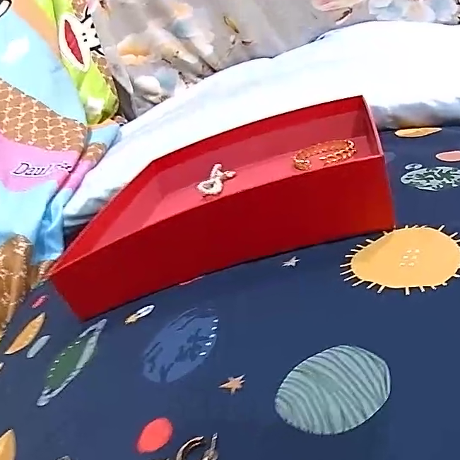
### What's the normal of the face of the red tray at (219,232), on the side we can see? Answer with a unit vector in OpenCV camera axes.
[-0.16, 0.49, -0.86]

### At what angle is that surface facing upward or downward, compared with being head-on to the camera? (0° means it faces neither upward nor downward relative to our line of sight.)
30 degrees downward

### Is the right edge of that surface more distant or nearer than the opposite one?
Nearer

